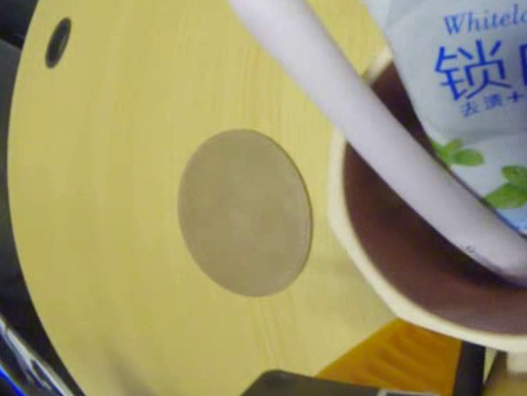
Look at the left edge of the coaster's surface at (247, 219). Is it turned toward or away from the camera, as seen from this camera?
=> Away from the camera.
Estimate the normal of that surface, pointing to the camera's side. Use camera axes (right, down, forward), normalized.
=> [-0.59, -0.02, -0.81]
